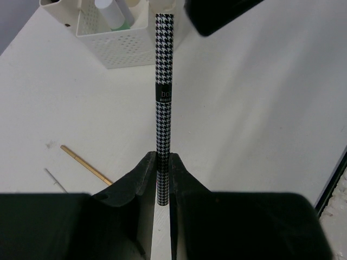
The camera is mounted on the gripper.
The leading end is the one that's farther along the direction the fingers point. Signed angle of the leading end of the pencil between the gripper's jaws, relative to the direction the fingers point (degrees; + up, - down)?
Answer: 69
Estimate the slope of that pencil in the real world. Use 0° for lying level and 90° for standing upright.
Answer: 42 deg
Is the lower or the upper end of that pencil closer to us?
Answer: The upper end
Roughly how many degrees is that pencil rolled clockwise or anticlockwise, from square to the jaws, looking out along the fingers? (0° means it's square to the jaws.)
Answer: Clockwise by 1 deg
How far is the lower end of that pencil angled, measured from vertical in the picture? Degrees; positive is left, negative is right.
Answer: 0
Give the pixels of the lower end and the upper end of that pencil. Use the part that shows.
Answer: (163, 205) and (164, 13)
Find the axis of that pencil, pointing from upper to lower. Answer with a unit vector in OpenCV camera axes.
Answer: (-0.03, 0.88, 0.47)
